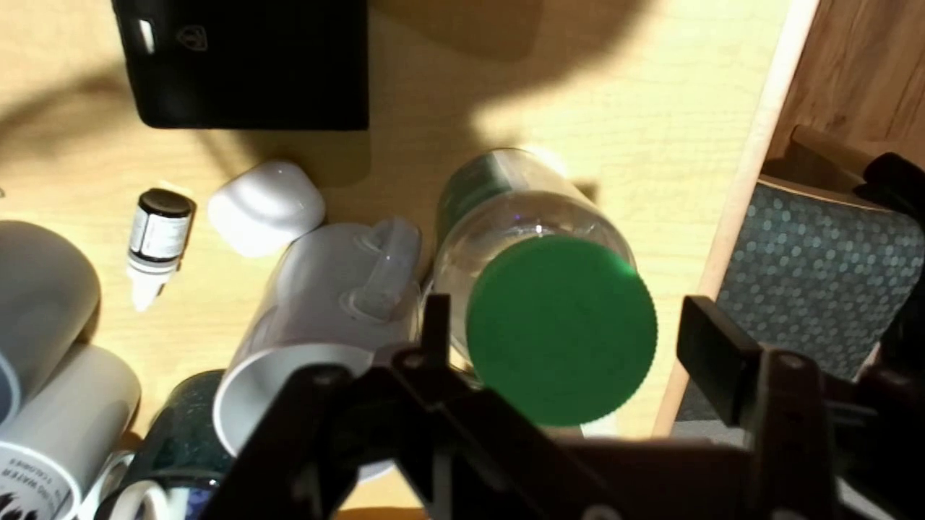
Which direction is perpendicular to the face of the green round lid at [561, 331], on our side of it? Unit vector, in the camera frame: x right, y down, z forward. (0.04, 0.18, -0.98)
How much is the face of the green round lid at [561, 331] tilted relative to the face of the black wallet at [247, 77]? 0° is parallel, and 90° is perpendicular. 16 degrees
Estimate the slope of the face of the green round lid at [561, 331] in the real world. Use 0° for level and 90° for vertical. 19 degrees
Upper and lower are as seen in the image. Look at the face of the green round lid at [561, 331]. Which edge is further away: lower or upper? Lower
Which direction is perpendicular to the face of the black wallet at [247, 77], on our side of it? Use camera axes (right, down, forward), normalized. (0.14, 0.43, -0.89)
